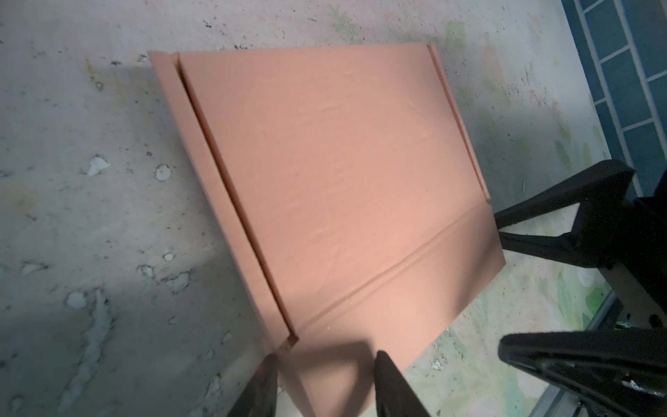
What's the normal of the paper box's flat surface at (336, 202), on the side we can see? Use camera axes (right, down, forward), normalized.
[0.49, -0.24, -0.84]
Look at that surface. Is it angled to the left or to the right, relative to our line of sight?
To the right
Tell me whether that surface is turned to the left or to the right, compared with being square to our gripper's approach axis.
To the right
